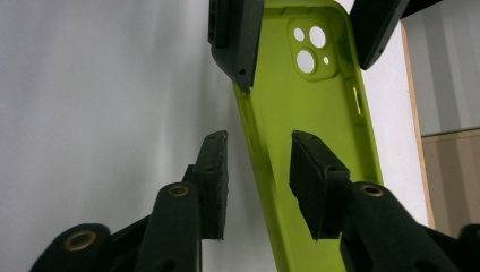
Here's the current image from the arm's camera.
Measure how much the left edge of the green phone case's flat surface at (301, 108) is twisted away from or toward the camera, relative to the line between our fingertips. Toward the camera by 25°.
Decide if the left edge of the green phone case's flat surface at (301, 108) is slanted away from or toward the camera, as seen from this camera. Toward the camera.
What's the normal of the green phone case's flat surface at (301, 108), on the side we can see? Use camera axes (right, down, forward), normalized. x=0.43, y=-0.06, z=-0.90
